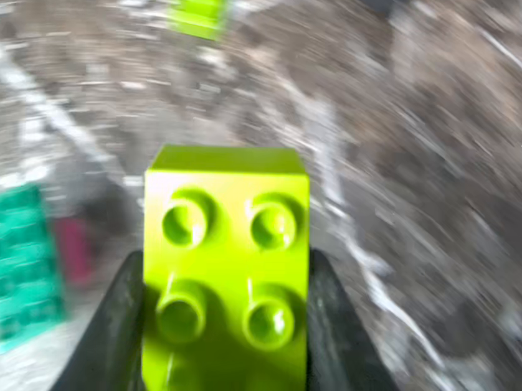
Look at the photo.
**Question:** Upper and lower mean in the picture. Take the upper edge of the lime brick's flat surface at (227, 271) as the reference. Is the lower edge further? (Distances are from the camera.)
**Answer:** Yes

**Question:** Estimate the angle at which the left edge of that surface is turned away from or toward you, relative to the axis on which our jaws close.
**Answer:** 2° away from me

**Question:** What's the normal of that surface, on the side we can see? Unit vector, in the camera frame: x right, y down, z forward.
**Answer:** [0.06, 0.24, -0.97]

